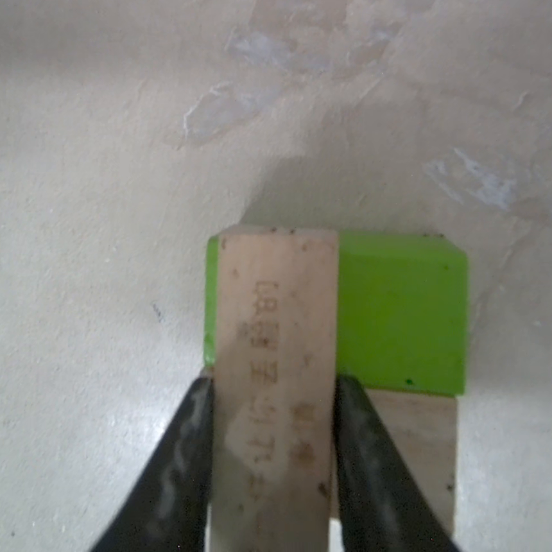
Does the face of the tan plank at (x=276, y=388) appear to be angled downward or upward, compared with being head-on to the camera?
down

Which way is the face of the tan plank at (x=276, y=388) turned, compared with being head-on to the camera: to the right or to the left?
left

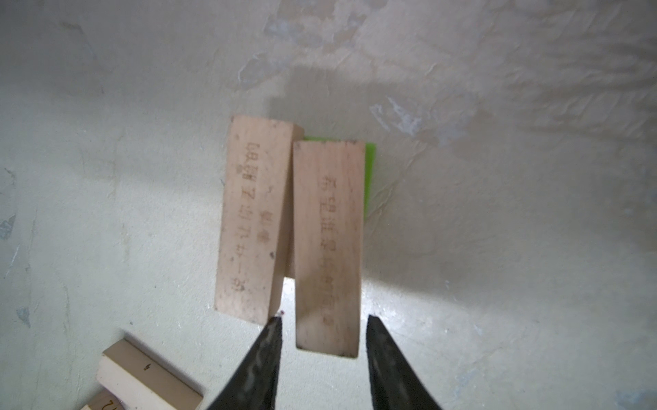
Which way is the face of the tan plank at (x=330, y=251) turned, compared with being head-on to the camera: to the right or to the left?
left

